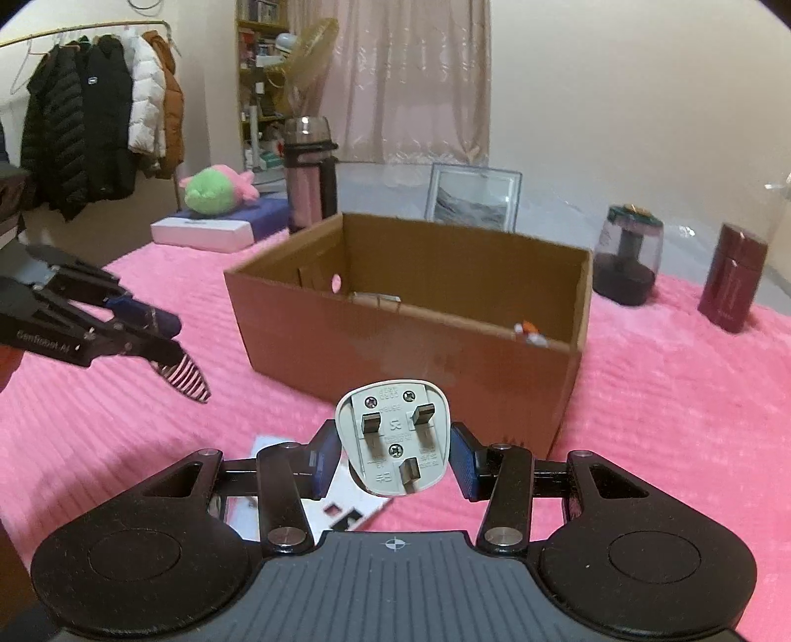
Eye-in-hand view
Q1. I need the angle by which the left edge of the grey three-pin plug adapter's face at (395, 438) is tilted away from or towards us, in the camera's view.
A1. 2 degrees towards us

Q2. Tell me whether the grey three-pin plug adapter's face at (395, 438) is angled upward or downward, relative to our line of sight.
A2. upward

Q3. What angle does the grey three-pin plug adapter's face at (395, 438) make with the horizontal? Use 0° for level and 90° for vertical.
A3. 26 degrees

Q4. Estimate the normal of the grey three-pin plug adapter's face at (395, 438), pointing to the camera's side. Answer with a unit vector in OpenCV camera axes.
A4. (0.04, -0.55, -0.84)

